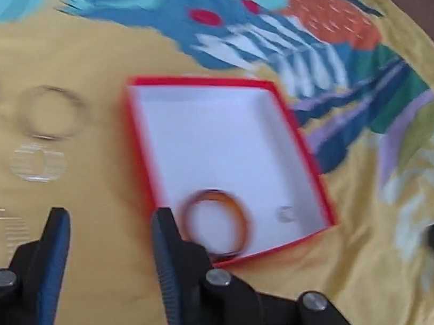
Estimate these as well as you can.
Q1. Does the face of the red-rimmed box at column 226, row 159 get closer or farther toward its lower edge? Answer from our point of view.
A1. closer

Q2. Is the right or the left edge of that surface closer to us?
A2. the left edge

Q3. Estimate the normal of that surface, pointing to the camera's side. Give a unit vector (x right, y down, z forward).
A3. [0.42, -0.49, -0.76]

